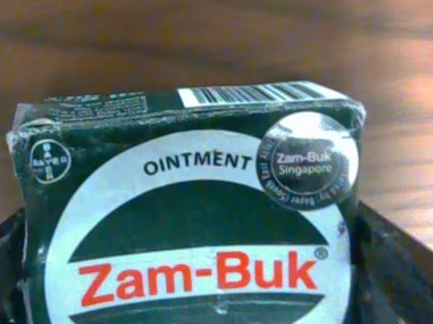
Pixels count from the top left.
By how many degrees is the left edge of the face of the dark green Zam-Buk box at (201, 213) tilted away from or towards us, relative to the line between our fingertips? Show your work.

Normal (right, down, forward): (0.17, 0.26, -0.95)
Line between the fingertips: (1.00, 0.00, 0.08)
Result: 5 degrees towards.

